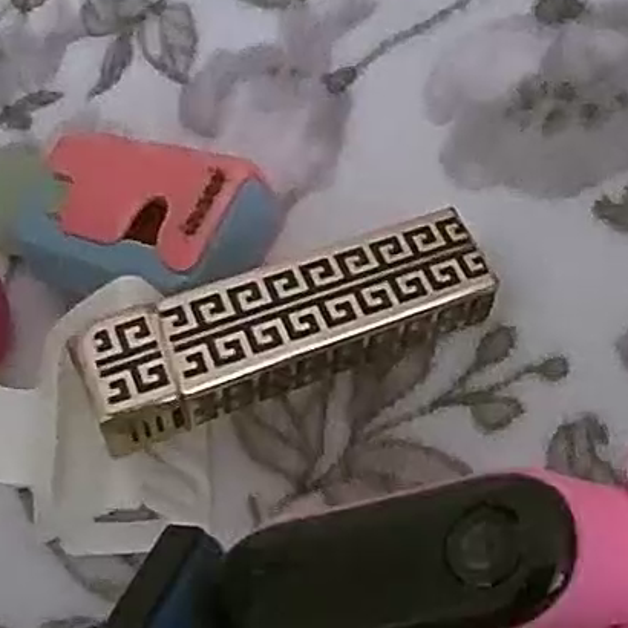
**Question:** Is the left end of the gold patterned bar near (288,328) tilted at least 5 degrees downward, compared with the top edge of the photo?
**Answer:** Yes

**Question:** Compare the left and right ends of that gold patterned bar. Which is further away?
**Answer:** Right

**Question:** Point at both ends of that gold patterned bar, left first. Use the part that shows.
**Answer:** (89,400) and (488,257)

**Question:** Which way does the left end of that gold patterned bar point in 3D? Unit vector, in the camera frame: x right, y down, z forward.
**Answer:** [-0.91, 0.32, -0.25]

